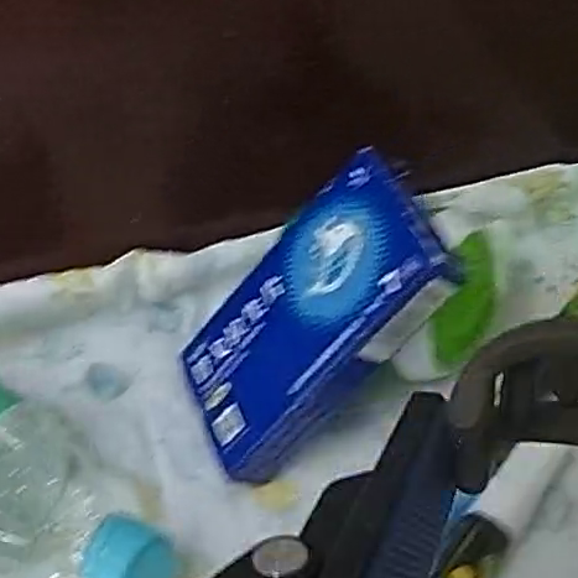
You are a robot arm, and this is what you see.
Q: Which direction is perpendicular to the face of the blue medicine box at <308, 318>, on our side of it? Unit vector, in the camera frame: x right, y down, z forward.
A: (-0.69, -0.27, -0.67)
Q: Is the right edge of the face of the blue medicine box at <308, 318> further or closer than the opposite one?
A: closer
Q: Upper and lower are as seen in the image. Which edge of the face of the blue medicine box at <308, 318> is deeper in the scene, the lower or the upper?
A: the upper edge
